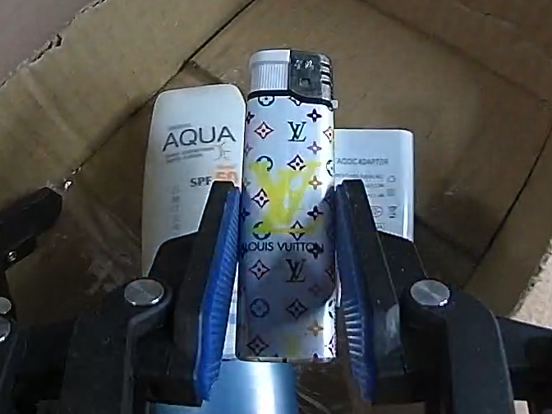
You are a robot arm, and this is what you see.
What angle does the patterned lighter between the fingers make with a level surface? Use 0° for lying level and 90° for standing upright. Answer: 11°.
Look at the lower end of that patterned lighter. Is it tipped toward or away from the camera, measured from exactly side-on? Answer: Toward.
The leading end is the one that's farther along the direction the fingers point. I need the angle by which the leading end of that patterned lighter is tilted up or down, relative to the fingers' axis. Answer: 51° up.
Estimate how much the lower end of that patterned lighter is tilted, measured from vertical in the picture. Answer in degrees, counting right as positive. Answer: -1
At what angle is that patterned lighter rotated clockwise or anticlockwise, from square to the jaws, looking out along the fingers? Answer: 2° clockwise.
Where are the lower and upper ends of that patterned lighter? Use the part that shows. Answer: <282, 361> and <290, 50>
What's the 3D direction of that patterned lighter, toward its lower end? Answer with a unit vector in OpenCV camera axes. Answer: (-0.03, 0.99, -0.14)
